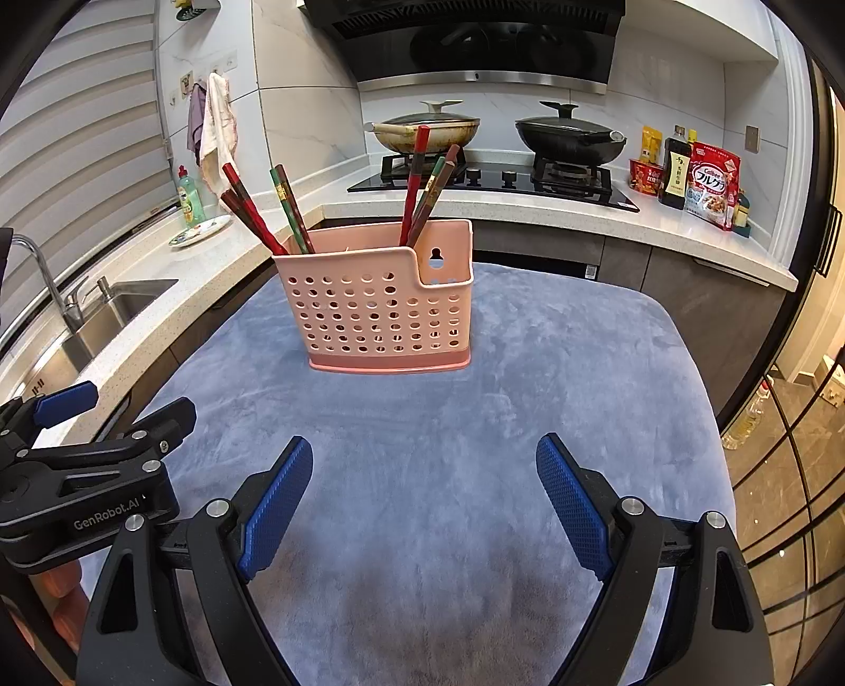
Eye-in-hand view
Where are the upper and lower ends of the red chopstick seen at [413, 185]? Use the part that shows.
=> [425, 124] and [402, 246]
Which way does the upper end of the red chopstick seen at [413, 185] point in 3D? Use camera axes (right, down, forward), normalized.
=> (0.17, -0.66, -0.73)
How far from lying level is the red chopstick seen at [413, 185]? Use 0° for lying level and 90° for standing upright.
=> 75 deg
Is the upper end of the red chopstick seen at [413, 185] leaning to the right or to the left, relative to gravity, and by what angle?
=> Right by 13 deg
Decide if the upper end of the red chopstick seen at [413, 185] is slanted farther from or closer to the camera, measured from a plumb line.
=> Closer
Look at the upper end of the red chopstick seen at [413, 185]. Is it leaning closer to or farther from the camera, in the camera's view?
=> Closer
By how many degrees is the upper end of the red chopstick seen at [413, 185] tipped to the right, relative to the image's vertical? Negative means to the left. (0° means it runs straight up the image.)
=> 10
